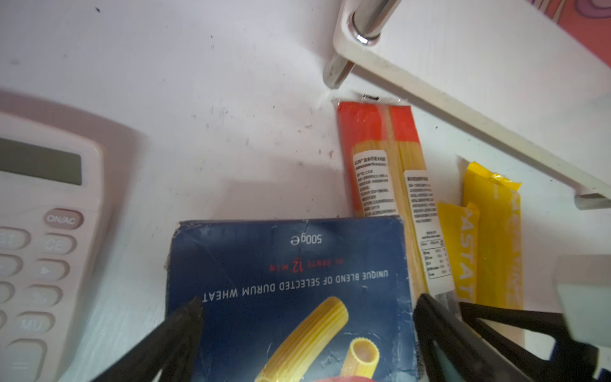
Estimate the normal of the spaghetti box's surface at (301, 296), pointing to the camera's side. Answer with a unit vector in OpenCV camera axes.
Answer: x=0.29, y=-0.14, z=-0.95
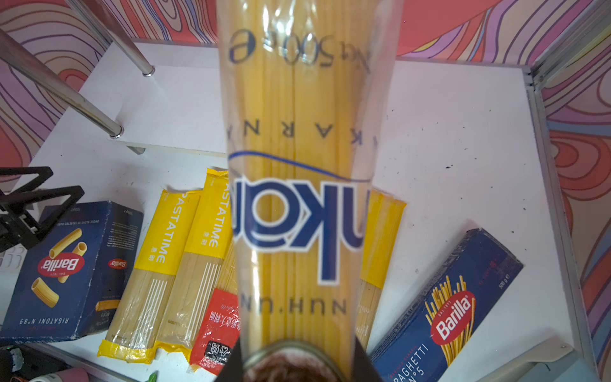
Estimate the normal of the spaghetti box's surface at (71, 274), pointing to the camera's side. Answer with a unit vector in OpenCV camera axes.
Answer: x=-0.09, y=-0.32, z=-0.94
